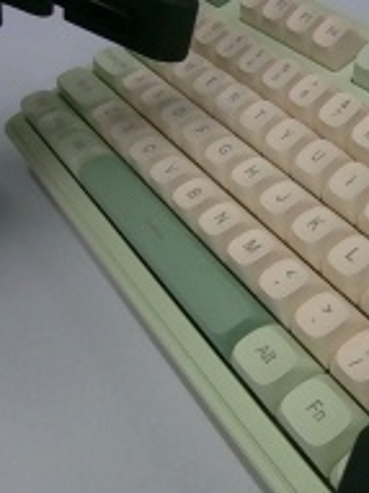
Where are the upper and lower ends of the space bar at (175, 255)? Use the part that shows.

(90, 159) and (249, 339)

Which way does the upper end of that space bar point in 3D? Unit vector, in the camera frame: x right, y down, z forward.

[-0.41, -0.48, 0.77]

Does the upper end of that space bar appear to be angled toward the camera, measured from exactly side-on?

No.

